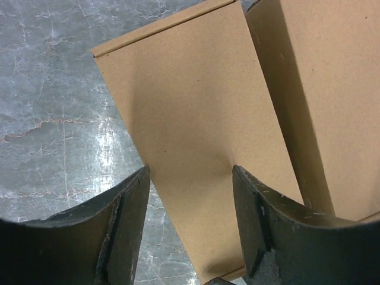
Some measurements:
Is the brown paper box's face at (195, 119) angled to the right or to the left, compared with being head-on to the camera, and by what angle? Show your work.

Normal (right, down, forward): (0.10, 0.21, -0.97)
Result: To the right by 7°.

